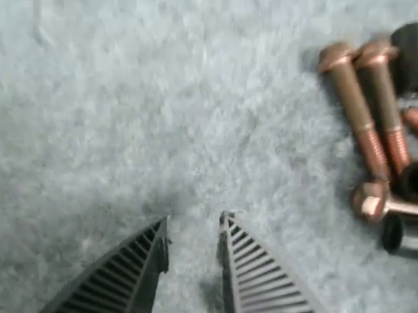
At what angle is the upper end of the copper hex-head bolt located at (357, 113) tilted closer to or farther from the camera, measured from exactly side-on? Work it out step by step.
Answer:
Ends: upper (331, 44); lower (384, 181)
Axis, lower to upper (right, down, forward): x=-0.25, y=-0.93, z=0.26
Result: farther from the camera by 15°
